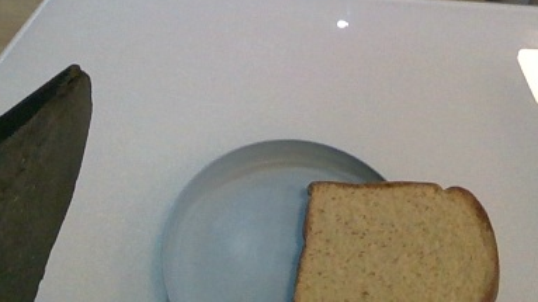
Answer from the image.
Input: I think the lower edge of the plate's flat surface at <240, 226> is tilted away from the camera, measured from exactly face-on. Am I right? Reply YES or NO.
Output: NO
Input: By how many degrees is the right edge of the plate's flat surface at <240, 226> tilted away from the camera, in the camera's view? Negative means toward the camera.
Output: -3
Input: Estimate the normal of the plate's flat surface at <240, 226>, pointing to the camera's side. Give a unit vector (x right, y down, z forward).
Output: [-0.02, -0.69, -0.73]
